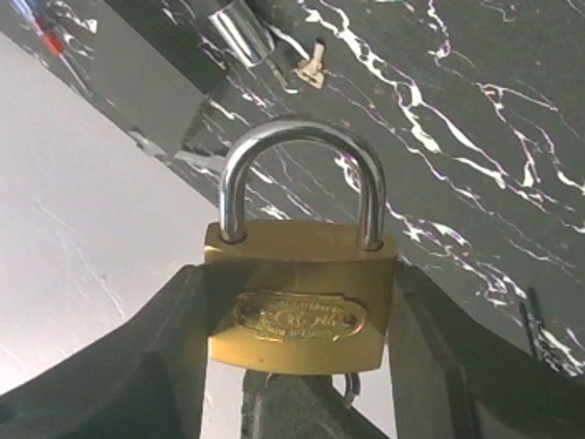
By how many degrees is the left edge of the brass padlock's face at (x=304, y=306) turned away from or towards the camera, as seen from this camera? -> Away from the camera by 1°.
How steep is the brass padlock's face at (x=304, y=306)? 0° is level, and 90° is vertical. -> 50°.
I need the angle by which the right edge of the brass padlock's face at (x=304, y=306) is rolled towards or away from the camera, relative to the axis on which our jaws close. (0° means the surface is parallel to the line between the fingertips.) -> Towards the camera by 1°.
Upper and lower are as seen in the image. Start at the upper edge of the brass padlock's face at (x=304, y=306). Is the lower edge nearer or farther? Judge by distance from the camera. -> Farther.
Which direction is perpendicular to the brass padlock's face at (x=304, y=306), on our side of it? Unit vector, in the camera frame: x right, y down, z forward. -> (-0.04, 0.44, -0.90)
